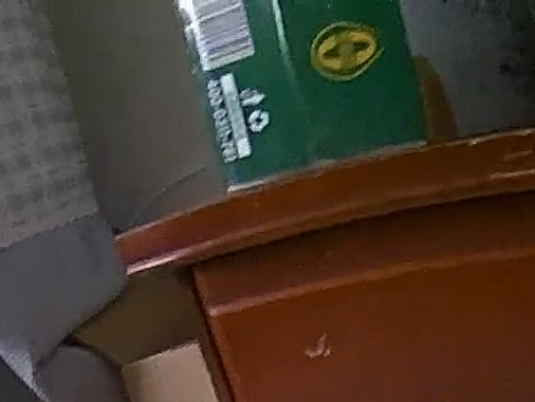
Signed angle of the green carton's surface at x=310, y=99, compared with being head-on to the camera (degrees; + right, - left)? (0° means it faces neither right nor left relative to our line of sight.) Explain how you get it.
Normal (right, down, forward): (-0.44, 0.17, -0.88)
Result: -24
